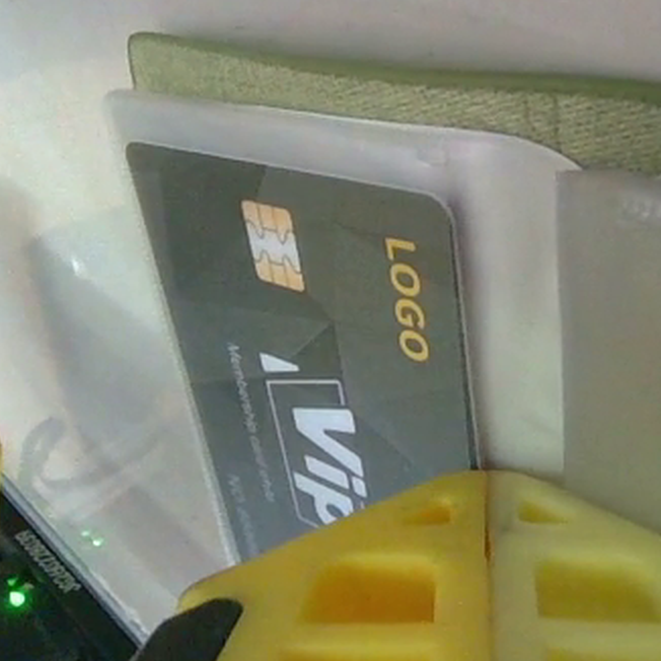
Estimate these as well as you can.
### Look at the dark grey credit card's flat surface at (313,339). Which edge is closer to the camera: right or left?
The right edge.

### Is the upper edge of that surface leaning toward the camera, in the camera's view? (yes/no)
Yes.

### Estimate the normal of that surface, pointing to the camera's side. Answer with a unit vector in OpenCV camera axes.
x=-0.66, y=0.44, z=-0.61

